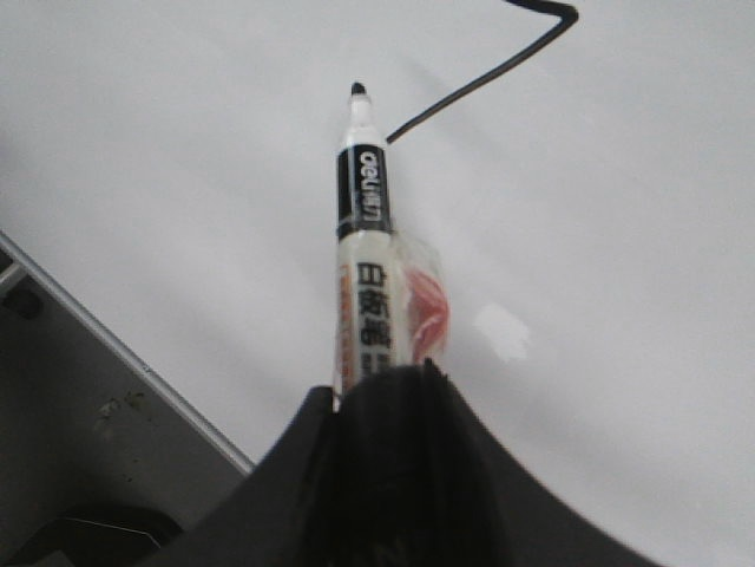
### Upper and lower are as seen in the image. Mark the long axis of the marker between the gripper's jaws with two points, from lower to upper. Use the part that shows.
<369, 393> and <359, 83>

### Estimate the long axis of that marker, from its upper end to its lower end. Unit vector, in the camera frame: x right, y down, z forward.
[0.04, 0.85, -0.53]

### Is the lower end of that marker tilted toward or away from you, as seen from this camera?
toward

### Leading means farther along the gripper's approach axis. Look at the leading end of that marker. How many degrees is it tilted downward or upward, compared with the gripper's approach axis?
36 degrees up

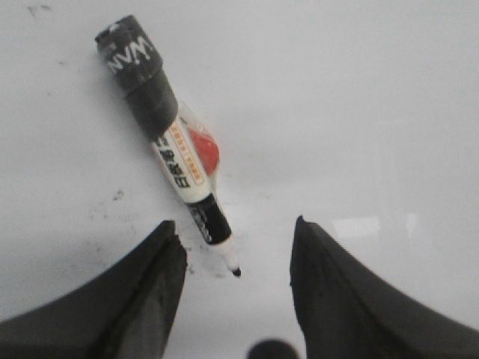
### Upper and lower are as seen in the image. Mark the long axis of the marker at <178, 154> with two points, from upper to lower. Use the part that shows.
<112, 22> and <237, 277>

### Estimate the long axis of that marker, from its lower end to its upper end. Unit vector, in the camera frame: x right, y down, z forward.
[-0.32, -0.80, -0.51]

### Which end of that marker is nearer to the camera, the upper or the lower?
upper

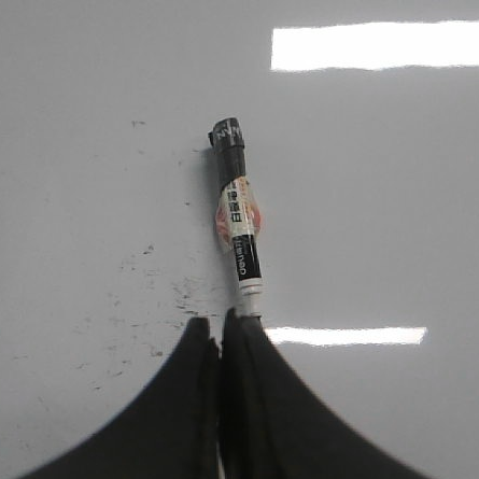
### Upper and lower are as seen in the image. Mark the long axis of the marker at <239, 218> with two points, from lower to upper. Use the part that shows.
<254, 316> and <224, 118>

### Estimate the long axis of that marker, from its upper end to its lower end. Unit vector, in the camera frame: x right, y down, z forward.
[0.15, 0.97, -0.20]

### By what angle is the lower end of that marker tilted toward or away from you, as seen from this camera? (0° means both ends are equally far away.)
14 degrees toward

